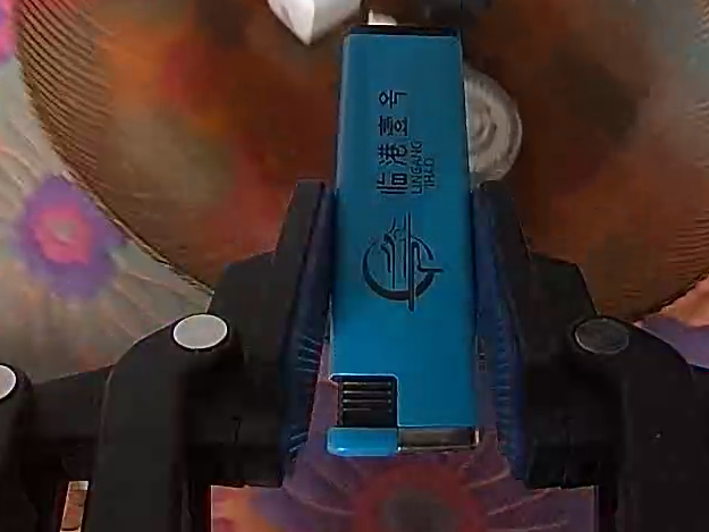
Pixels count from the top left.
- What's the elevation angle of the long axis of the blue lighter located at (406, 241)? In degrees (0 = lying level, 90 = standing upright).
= 1°
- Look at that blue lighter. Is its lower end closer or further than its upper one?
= closer
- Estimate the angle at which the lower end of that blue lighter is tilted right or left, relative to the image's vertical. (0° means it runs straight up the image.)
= 1° right
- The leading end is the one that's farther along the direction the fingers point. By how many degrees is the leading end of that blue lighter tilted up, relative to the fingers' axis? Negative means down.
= 37
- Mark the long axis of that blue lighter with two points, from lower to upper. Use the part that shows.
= (408, 456) and (403, 25)
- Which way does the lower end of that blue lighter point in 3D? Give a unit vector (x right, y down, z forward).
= (-0.02, 0.95, -0.30)
